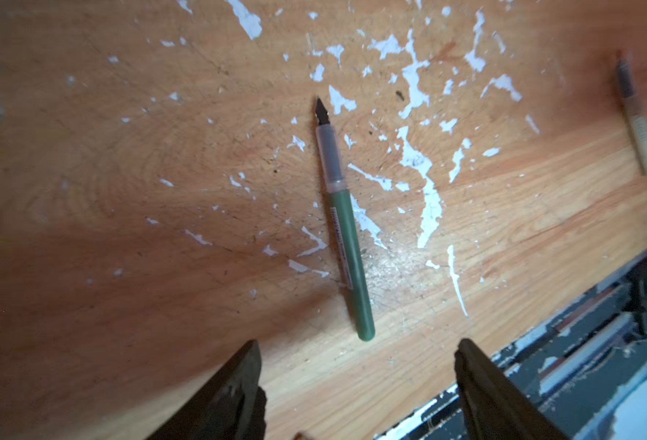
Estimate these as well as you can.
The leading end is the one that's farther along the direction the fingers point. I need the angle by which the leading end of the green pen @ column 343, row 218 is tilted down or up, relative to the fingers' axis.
71° up
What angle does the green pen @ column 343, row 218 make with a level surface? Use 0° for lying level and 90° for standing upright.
0°
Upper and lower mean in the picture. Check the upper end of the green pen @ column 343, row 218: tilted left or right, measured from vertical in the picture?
left
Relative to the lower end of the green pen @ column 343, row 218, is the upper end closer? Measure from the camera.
yes
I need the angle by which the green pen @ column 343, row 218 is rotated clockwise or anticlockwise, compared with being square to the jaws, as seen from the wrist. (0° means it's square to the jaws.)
13° anticlockwise
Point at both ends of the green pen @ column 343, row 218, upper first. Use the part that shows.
column 318, row 97 and column 368, row 340
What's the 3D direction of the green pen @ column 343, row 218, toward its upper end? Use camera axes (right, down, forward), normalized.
[-0.22, -0.97, -0.13]
